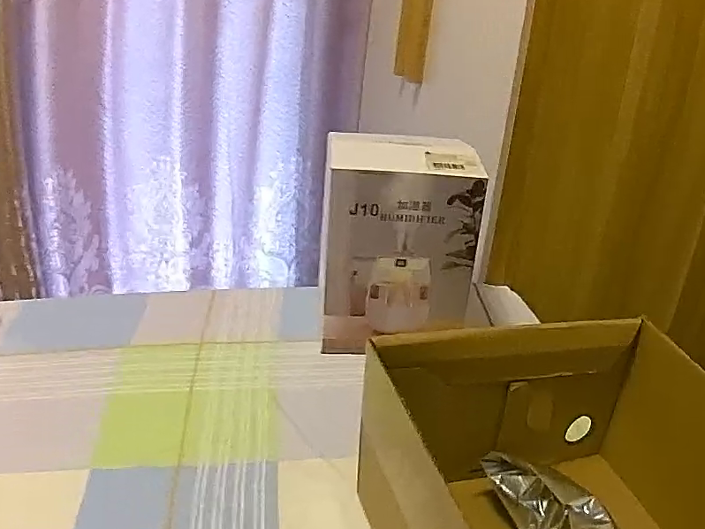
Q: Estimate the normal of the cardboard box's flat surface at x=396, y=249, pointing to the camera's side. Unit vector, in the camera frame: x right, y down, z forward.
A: x=0.05, y=0.40, z=-0.91
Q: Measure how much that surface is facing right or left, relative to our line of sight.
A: right by 7°
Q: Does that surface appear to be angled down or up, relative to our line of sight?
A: down
